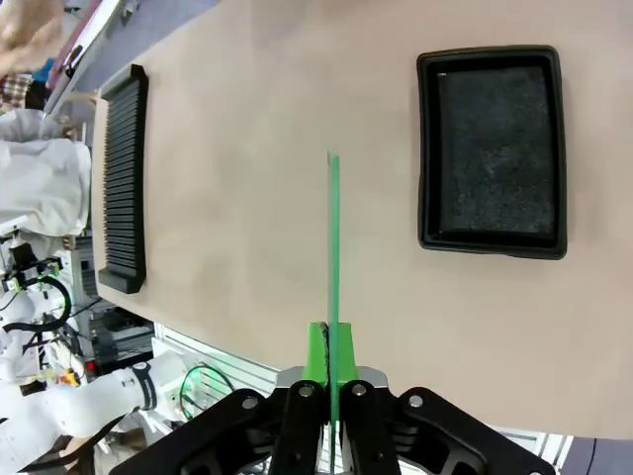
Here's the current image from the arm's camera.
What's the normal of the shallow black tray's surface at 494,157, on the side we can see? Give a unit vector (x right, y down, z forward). x=-0.58, y=0.05, z=-0.81
